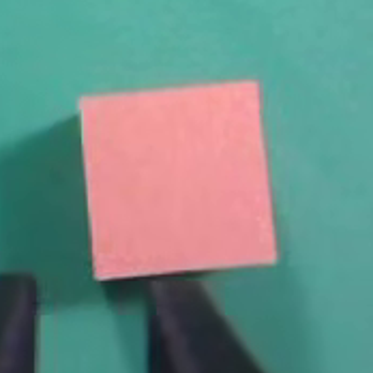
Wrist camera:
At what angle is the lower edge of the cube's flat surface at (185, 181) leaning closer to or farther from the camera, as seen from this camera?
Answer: farther from the camera by 1°
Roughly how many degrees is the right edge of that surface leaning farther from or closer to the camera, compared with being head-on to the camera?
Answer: farther from the camera by 1°
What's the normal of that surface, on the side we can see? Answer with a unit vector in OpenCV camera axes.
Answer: [0.02, 0.02, -1.00]
